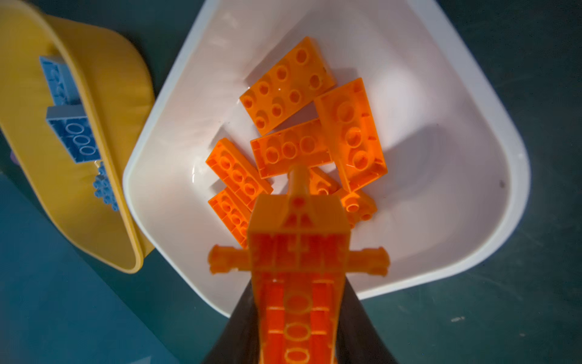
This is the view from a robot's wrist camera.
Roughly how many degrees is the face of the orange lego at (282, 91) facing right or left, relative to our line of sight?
20° left.

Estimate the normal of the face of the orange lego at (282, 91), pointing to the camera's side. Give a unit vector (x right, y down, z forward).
(-0.30, 0.54, -0.79)

